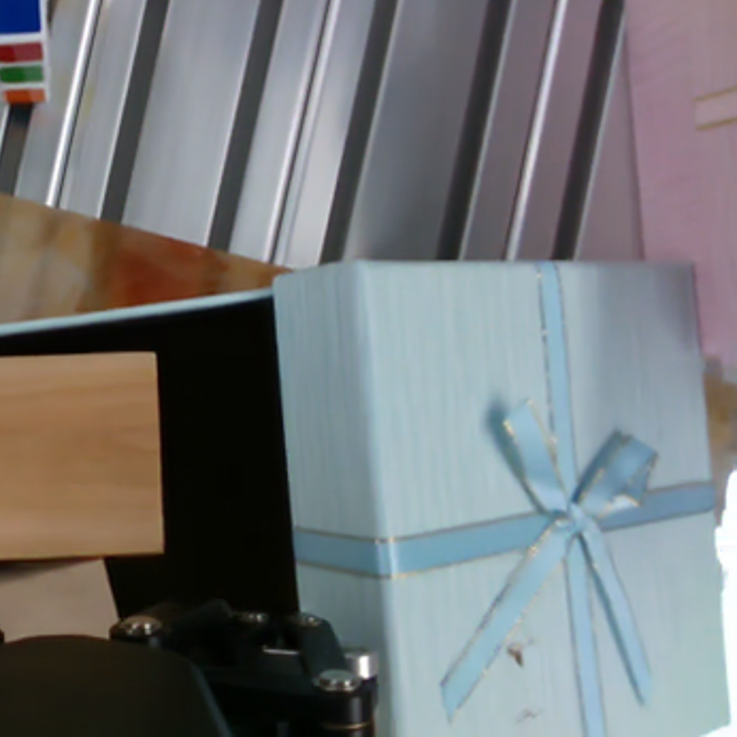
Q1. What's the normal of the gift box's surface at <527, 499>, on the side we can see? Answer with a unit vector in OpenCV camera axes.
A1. x=0.69, y=-0.07, z=-0.72

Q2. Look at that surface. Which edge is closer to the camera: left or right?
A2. left

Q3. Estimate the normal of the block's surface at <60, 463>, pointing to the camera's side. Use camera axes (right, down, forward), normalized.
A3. x=0.29, y=-0.02, z=-0.96

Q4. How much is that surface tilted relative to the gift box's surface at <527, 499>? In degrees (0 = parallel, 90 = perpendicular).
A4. 27 degrees

